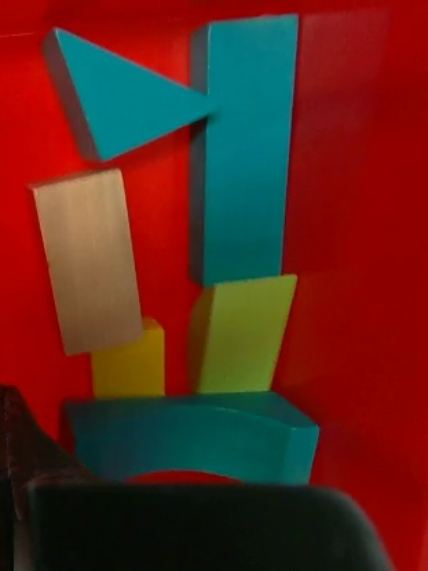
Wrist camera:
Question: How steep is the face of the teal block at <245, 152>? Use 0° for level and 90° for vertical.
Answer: 14°

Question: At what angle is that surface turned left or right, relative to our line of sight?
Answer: Right by 21°

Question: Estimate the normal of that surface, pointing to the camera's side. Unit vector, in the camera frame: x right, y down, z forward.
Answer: x=0.31, y=0.24, z=-0.92

